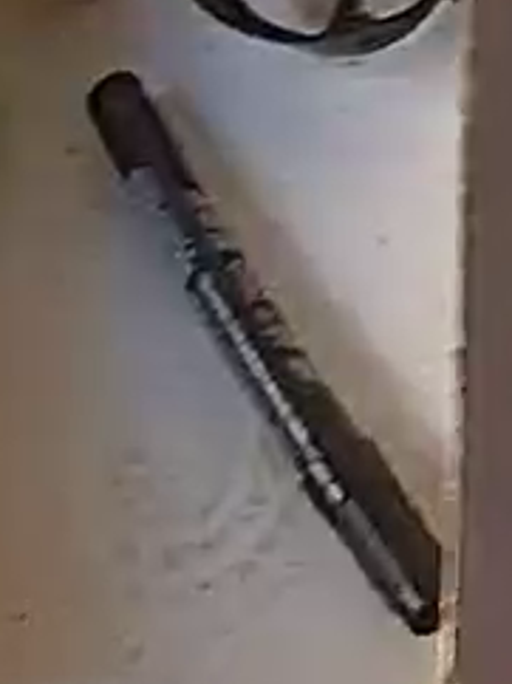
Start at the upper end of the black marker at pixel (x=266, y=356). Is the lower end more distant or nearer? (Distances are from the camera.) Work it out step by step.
Ends: lower (x=446, y=623); upper (x=106, y=75)
Axis, upper to lower (right, down, forward): x=0.46, y=0.71, z=-0.54
Result: Nearer.
